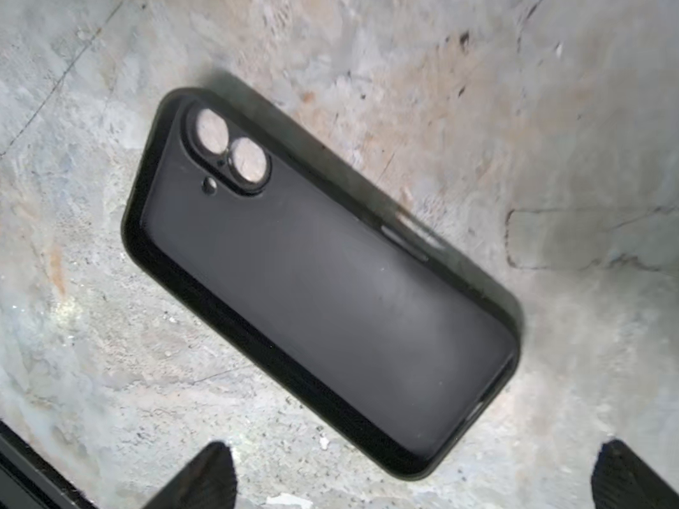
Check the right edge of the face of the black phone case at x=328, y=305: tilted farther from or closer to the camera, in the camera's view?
closer
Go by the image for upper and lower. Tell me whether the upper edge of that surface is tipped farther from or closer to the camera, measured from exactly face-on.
closer
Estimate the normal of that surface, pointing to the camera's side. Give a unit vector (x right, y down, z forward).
(-0.38, 0.25, -0.89)
